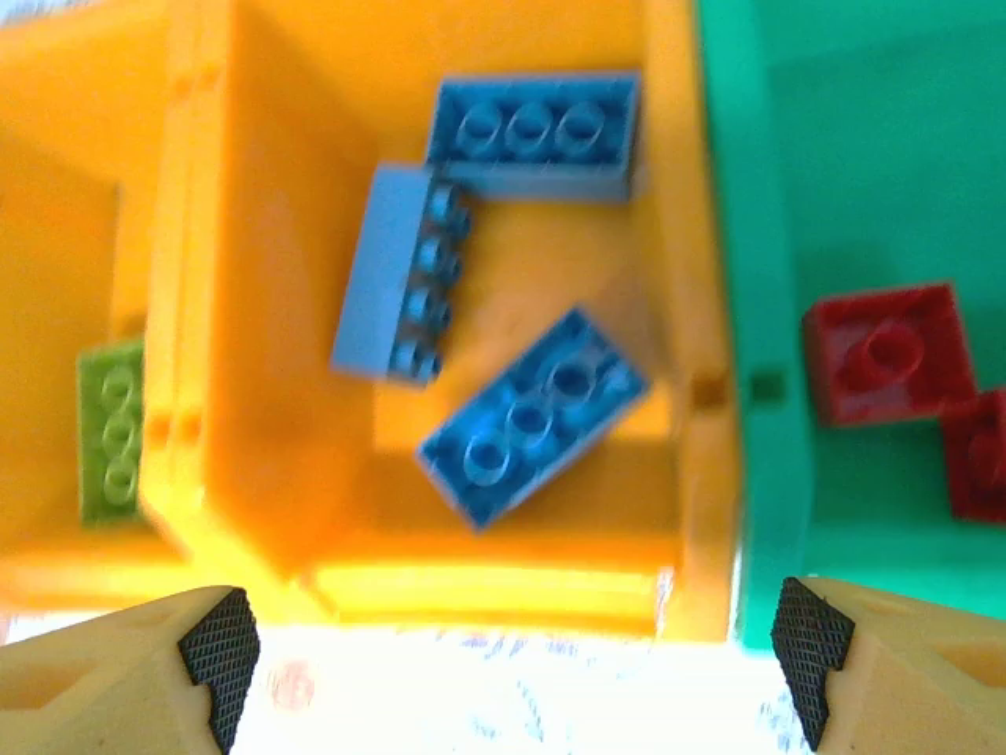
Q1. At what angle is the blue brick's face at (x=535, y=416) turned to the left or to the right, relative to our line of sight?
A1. left by 15 degrees

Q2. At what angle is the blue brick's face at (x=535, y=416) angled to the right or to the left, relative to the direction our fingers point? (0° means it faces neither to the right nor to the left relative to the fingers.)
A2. left by 21 degrees

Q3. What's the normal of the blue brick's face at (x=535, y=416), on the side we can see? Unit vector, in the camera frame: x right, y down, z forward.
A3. x=-0.31, y=-0.16, z=-0.94

